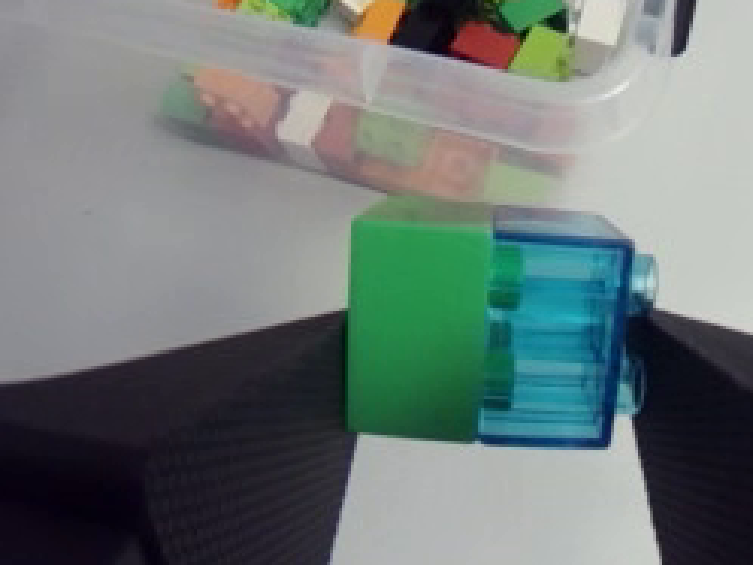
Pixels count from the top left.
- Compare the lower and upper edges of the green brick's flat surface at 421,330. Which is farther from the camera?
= the lower edge
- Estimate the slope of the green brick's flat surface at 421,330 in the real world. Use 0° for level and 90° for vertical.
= 24°
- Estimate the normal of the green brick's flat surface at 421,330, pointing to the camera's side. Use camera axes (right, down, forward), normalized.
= (-0.16, 0.13, -0.98)
